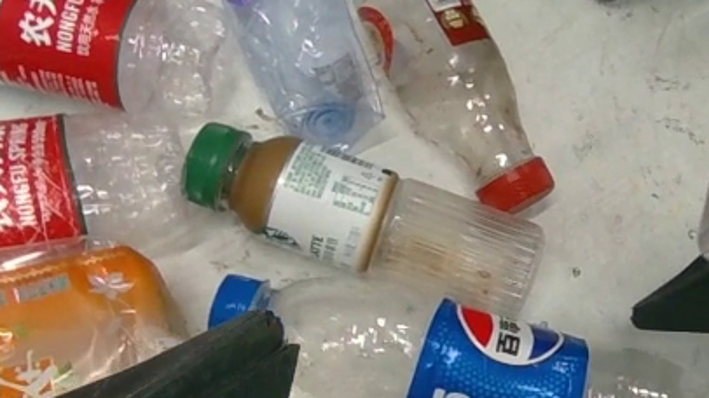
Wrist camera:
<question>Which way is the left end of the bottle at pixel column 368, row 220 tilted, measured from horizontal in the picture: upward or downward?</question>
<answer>up</answer>
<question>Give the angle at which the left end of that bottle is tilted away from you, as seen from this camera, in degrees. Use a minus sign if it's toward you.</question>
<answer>2</answer>
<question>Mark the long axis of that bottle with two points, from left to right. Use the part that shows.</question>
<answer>column 187, row 156 and column 533, row 279</answer>
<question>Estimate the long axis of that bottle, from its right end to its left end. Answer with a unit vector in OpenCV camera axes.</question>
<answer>(-0.94, -0.34, 0.06)</answer>
